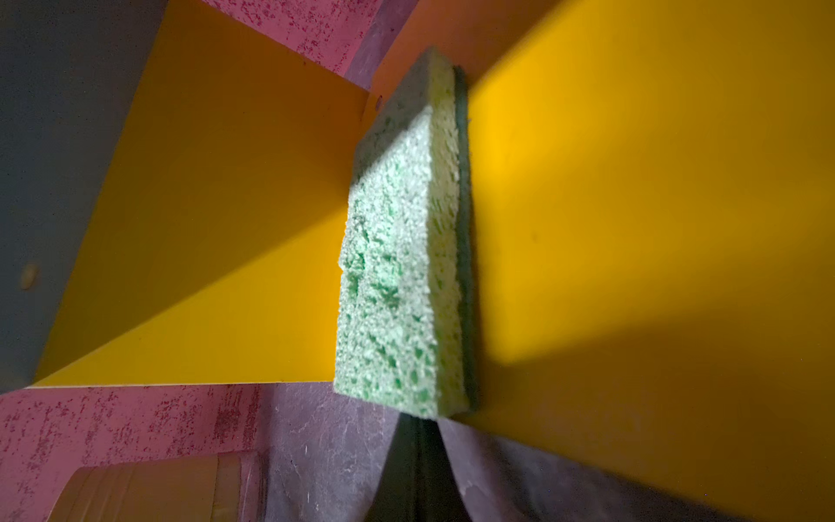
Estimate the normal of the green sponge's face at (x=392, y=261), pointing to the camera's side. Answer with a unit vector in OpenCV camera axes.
x=-0.81, y=-0.17, z=-0.55
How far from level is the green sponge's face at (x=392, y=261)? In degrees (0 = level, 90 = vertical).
1°
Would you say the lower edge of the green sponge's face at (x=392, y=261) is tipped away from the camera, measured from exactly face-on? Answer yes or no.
no
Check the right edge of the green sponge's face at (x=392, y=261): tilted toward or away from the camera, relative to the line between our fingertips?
toward
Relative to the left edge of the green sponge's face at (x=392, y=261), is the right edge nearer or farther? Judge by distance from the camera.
nearer
